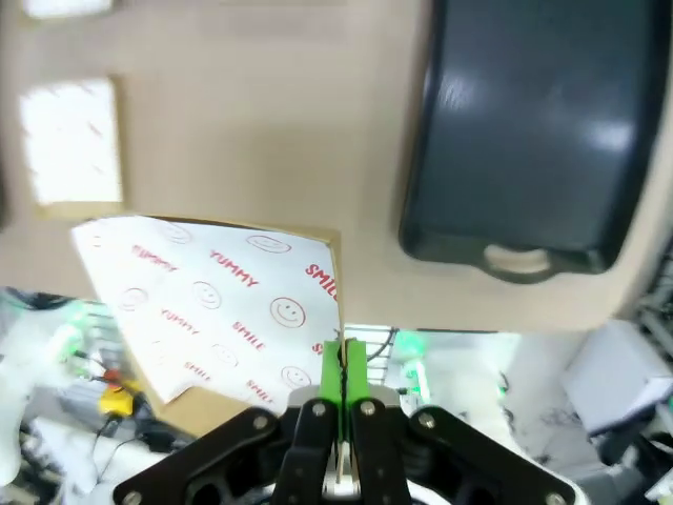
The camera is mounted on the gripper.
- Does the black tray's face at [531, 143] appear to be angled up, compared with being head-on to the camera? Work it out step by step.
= Normal (right, down, forward): [0.02, 0.48, -0.88]
Result: No.
